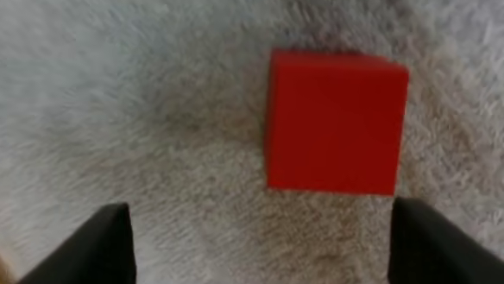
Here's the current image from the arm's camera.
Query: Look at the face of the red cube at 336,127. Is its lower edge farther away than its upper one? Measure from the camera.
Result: yes
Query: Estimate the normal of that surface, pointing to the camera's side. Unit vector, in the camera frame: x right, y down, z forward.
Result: [-0.02, 0.29, -0.96]
